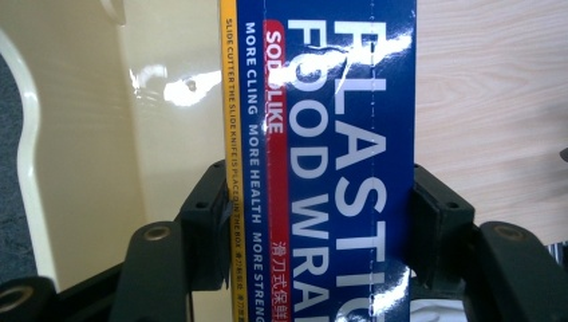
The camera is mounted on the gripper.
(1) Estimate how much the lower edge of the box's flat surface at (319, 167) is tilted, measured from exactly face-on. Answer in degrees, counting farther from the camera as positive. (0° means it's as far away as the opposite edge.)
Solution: 6
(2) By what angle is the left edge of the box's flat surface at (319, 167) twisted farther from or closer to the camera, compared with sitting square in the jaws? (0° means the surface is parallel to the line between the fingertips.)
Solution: 3° closer.
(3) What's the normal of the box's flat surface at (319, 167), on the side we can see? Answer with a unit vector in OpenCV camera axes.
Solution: x=0.06, y=0.09, z=-0.99
